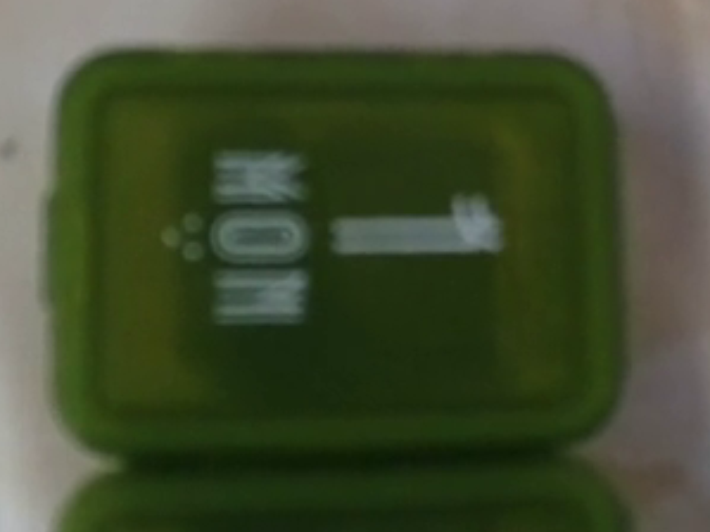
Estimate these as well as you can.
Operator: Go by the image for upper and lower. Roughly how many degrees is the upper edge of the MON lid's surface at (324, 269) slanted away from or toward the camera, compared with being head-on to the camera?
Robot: away by 1 degree
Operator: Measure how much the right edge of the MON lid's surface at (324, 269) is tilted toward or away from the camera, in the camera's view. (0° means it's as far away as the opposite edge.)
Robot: away by 4 degrees
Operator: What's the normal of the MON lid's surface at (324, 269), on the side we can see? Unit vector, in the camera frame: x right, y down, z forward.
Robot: (0.10, -0.02, -0.99)
